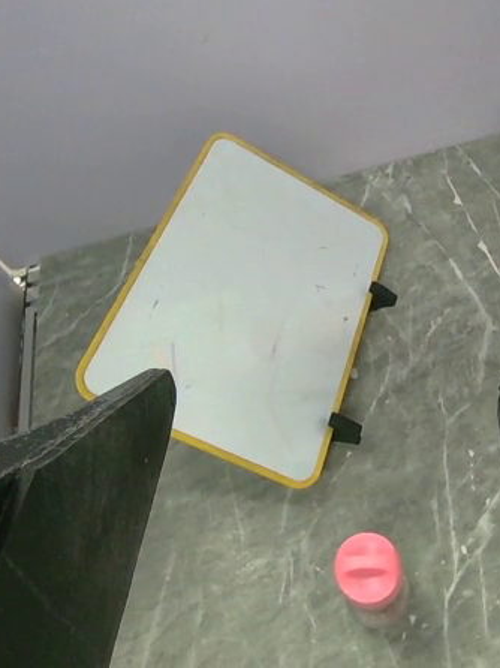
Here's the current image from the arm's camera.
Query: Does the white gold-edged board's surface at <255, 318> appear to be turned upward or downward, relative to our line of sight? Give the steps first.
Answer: Normal (right, down, forward): (0.33, -0.34, -0.88)
Result: Upward
